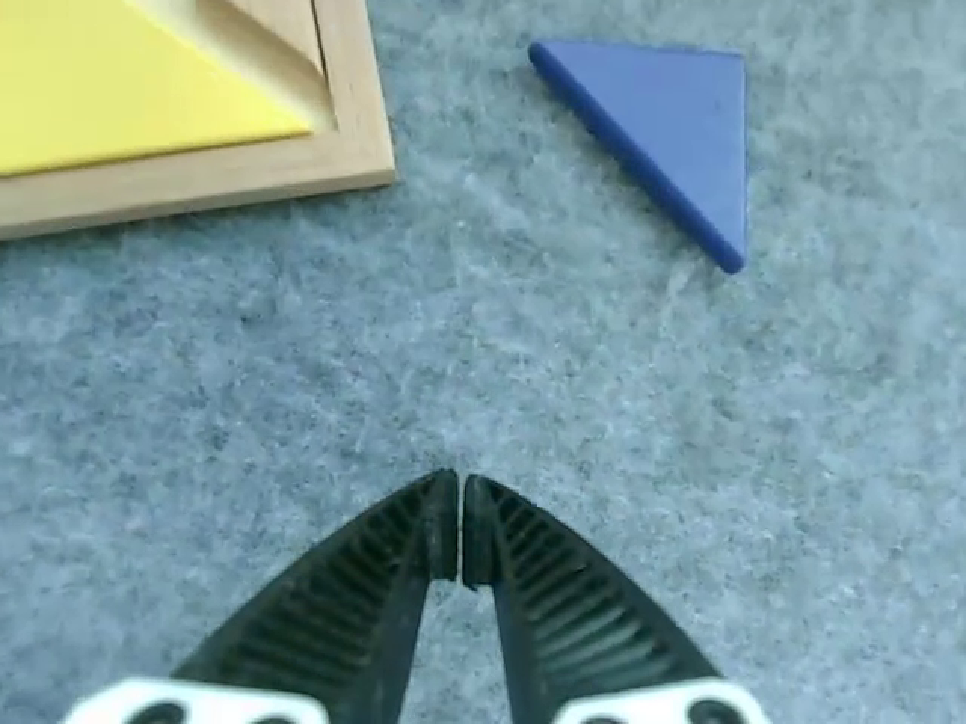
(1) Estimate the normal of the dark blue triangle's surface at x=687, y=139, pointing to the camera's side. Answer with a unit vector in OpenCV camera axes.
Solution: x=0.17, y=-0.15, z=-0.97
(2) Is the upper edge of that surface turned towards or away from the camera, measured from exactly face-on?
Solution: away
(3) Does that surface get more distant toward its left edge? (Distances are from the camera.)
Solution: nope
